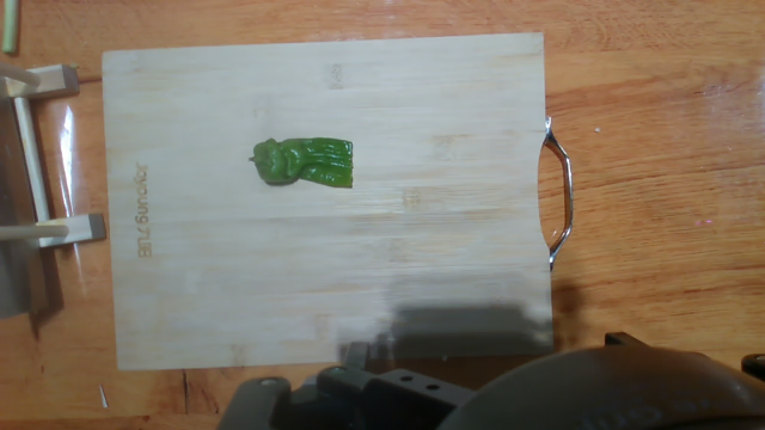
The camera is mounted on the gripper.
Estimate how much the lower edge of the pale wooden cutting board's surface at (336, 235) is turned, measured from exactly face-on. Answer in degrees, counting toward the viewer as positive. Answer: -4
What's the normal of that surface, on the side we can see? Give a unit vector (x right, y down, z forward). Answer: [-0.01, 0.03, -1.00]
